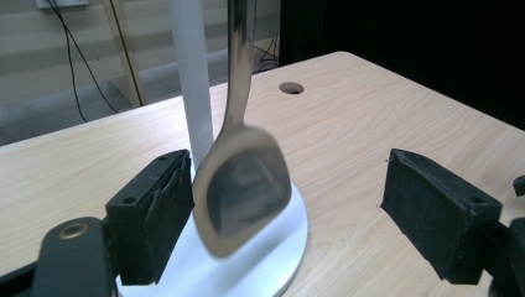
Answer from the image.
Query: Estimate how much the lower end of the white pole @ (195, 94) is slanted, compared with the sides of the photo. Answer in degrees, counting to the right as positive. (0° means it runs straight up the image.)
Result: 6
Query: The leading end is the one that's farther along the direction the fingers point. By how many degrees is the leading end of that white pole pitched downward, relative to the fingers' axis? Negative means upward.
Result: 66
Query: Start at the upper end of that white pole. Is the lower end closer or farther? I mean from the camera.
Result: farther
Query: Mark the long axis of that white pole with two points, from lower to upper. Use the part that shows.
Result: (204, 177) and (186, 0)
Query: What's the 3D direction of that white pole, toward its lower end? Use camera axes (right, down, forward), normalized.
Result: [-0.07, 0.75, 0.66]
